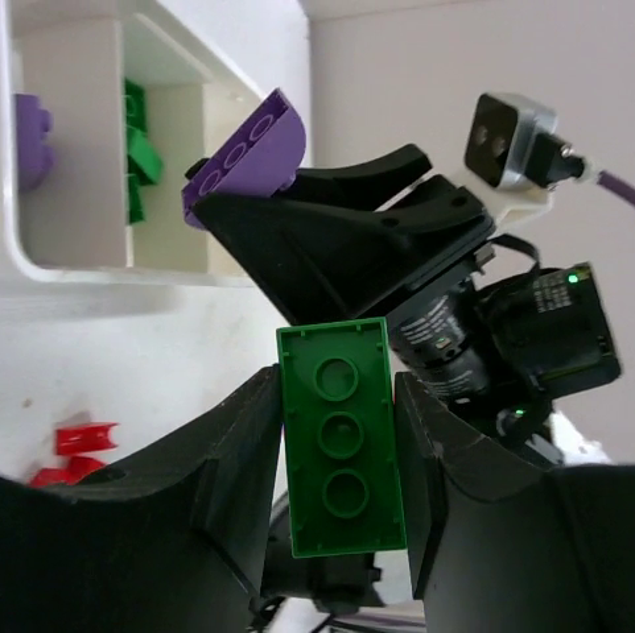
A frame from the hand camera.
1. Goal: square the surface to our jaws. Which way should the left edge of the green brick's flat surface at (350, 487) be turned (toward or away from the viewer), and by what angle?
Turn it 1° toward the viewer.
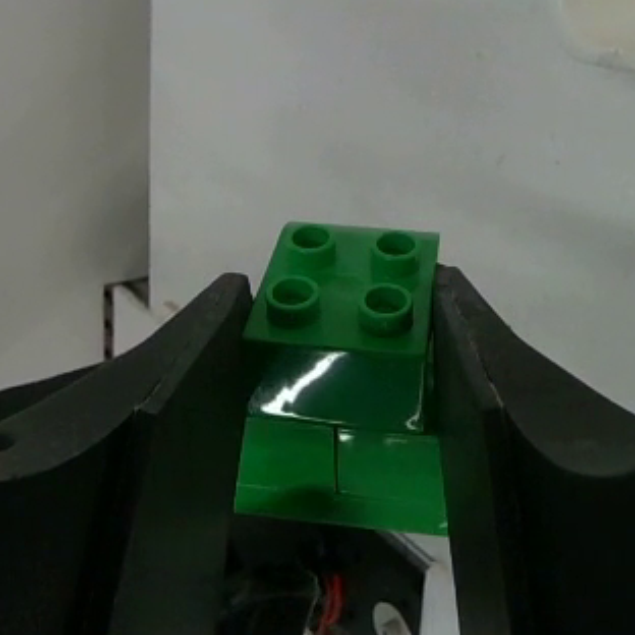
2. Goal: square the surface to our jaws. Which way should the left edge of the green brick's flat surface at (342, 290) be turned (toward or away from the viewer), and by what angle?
Turn it 1° away from the viewer.
